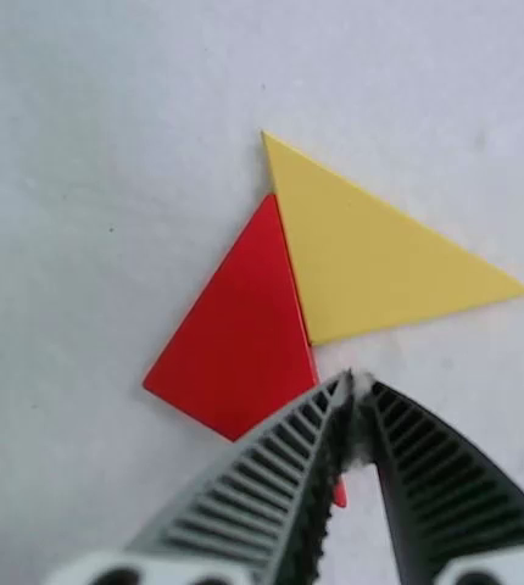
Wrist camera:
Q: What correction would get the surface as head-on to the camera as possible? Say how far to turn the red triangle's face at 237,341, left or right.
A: turn it right by 14°
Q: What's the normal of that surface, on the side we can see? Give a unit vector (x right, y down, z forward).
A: [-0.20, -0.03, -0.98]
